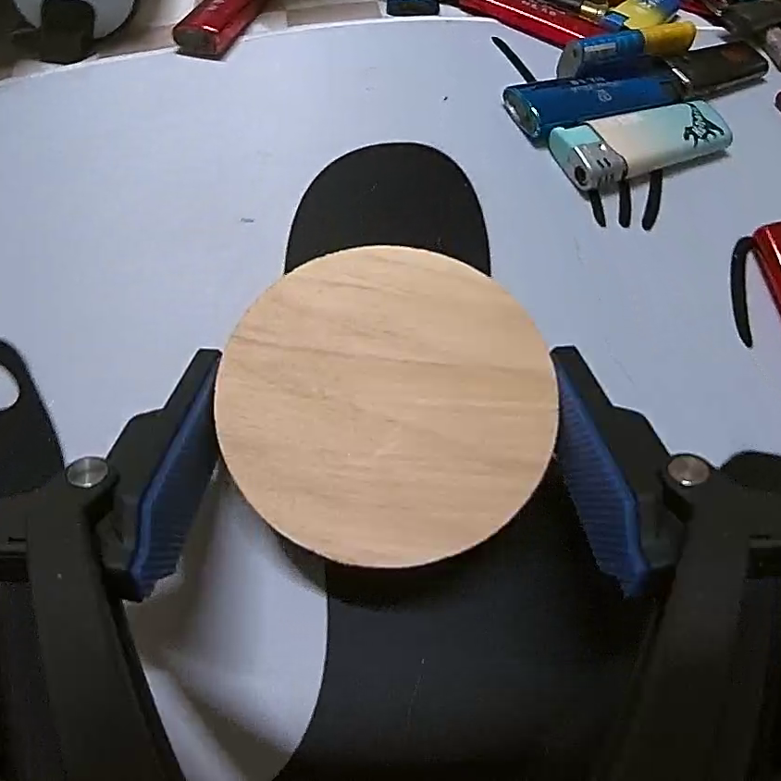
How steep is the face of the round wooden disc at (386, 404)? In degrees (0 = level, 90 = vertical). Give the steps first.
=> Normal (right, down, forward): x=0.06, y=-0.29, z=-0.95
Up: x=0.10, y=-0.33, z=-0.94
Result: 3 degrees
